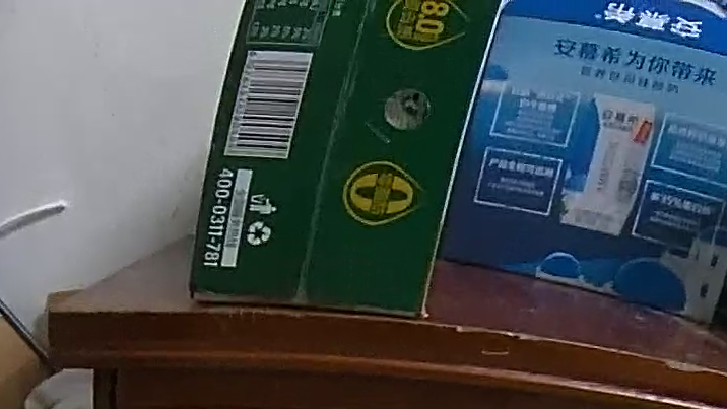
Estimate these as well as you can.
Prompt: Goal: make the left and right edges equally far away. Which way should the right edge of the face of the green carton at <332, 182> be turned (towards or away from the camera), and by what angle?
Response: Turn it 5° away from the camera

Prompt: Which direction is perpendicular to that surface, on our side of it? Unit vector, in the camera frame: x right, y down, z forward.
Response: (-0.05, 0.03, -1.00)

